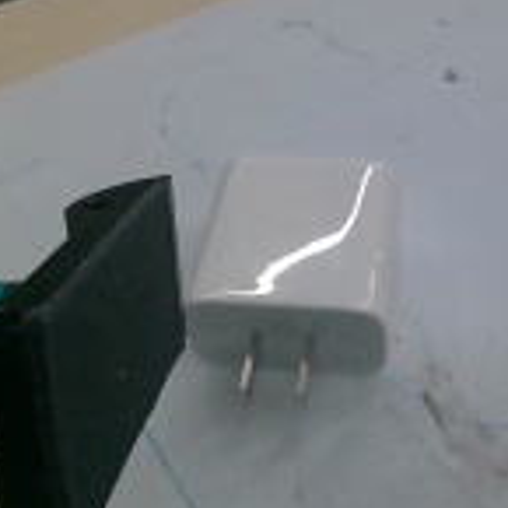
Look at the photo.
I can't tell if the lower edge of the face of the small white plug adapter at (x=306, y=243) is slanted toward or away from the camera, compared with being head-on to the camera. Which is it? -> toward the camera
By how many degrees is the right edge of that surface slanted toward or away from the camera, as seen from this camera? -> 6 degrees toward the camera
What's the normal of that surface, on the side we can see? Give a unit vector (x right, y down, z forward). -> [-0.12, -0.64, -0.76]
